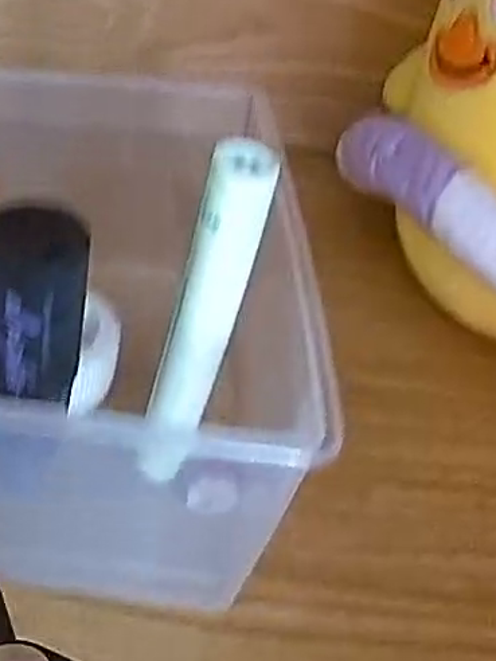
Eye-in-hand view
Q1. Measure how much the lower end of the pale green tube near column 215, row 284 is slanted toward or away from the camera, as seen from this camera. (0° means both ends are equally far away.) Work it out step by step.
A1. Ends: lower column 171, row 426; upper column 251, row 140
Axis, upper to lower (right, down, forward): [-0.26, 0.71, 0.65]
Result: Away by 40 degrees

